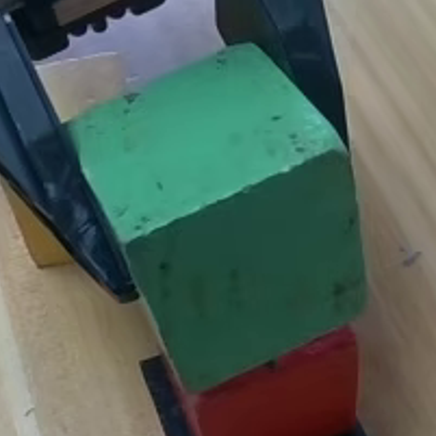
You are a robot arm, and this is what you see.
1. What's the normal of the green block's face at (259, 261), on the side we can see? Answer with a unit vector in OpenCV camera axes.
(0.33, 0.50, -0.80)
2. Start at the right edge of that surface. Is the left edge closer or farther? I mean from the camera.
Closer
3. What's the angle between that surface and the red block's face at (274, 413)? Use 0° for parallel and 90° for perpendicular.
12 deg
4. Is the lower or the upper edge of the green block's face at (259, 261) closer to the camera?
The upper edge
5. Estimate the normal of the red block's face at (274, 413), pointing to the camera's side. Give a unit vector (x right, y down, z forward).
(0.34, 0.65, -0.68)
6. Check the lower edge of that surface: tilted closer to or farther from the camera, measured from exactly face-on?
Farther from the camera
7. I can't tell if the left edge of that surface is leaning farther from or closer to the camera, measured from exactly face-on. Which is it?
Closer to the camera
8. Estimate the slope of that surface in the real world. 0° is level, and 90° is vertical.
90 deg
